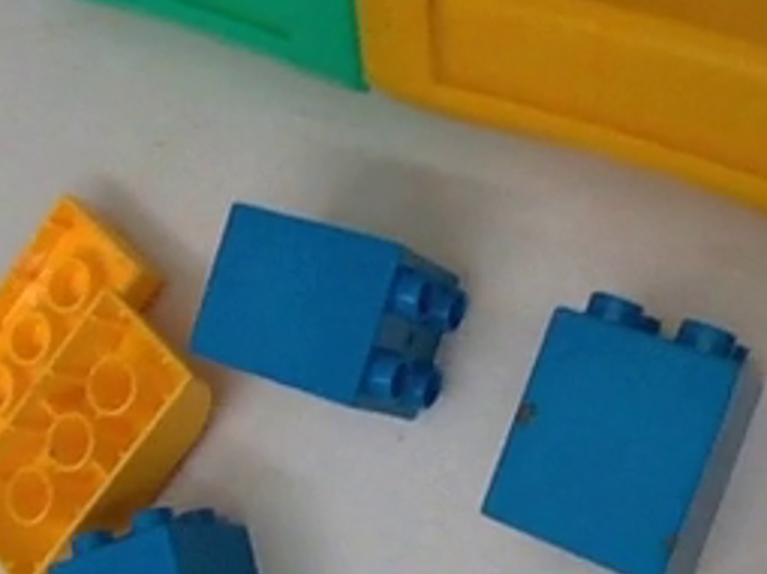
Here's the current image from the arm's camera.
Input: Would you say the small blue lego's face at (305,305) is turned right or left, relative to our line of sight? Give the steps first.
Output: Normal (right, down, forward): (-0.39, -0.18, -0.90)
Result: Left
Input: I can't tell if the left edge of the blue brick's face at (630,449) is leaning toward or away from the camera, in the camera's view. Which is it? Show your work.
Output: Normal (right, down, forward): (-0.38, -0.18, -0.91)
Result: Away
